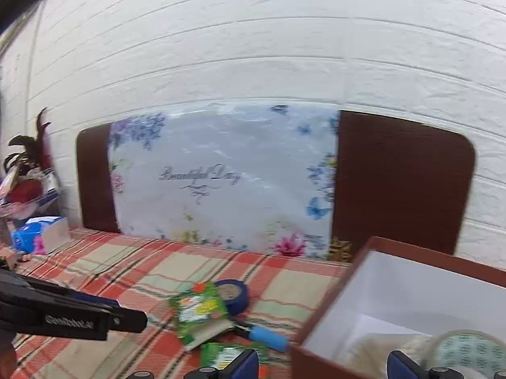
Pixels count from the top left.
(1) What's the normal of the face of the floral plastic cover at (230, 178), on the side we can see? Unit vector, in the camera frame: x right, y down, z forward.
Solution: x=-0.39, y=0.18, z=-0.90
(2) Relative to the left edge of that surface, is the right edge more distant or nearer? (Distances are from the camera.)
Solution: nearer
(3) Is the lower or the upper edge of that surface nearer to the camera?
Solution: upper
